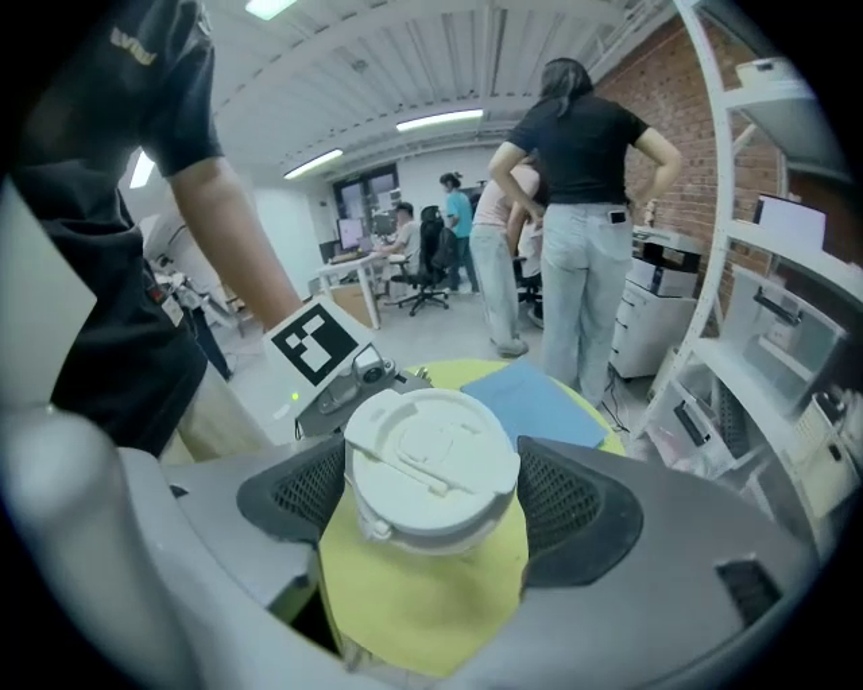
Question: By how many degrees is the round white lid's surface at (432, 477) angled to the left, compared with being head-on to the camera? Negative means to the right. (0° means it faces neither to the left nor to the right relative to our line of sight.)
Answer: 3

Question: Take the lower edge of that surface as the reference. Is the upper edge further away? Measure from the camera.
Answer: Yep

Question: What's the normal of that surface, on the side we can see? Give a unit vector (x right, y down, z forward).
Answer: x=-0.06, y=-0.75, z=-0.66

